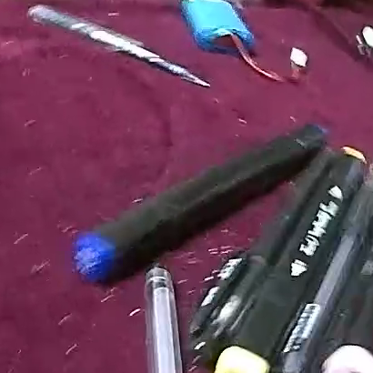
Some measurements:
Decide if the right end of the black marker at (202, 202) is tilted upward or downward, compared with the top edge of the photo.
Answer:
up
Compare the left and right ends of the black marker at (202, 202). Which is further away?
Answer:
right
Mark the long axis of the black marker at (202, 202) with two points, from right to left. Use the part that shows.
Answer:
(325, 134) and (80, 275)
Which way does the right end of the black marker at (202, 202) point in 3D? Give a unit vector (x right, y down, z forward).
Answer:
(0.64, -0.35, 0.68)
